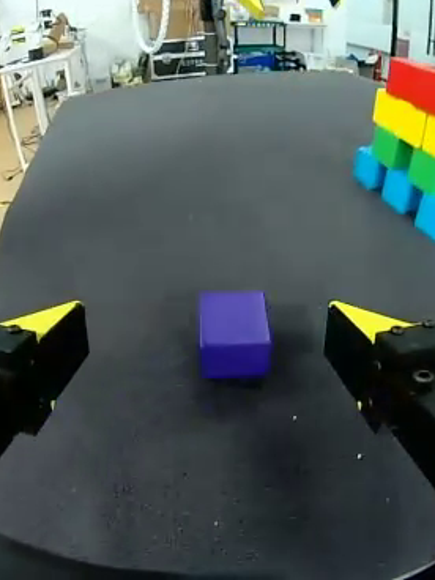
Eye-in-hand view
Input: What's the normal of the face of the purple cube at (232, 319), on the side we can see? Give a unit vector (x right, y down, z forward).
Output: x=-0.03, y=-0.66, z=-0.75
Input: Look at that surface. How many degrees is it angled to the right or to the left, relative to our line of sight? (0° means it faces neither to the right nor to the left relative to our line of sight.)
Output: 0°
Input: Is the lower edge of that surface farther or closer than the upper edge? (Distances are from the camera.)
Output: Closer
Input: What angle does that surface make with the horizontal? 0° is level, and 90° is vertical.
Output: 1°
